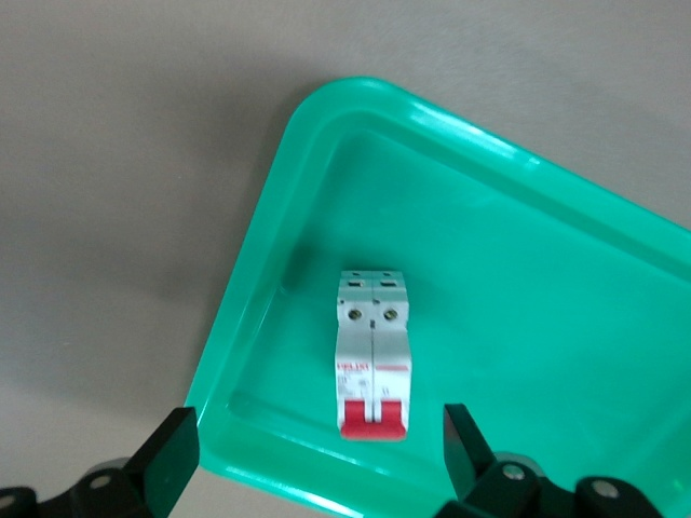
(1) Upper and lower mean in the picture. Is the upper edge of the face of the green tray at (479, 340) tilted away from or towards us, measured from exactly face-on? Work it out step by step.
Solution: Normal (right, down, forward): (-0.05, 0.37, -0.93)
Result: towards us
